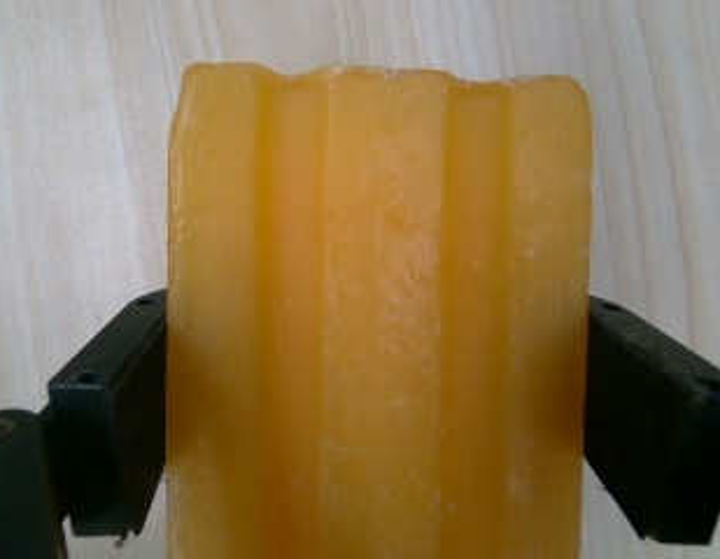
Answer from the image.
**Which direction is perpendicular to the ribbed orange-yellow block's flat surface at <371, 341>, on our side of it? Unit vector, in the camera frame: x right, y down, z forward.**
(0.07, 0.01, -1.00)

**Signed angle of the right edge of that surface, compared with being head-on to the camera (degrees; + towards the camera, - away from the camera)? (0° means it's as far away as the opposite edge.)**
-5

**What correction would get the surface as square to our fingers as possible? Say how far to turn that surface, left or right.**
turn it 1 degree right

